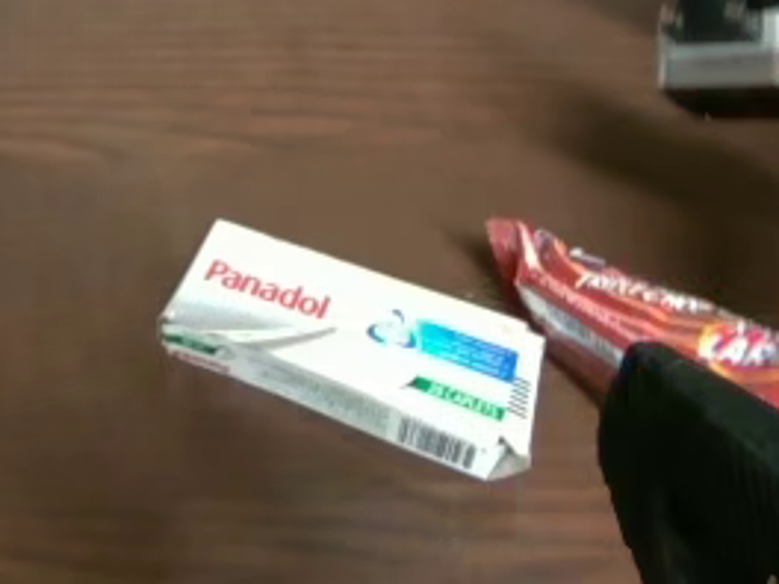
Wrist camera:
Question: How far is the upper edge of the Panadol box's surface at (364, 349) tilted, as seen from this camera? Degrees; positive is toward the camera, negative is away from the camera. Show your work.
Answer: Normal (right, down, forward): x=0.11, y=-0.56, z=-0.82
Result: -31

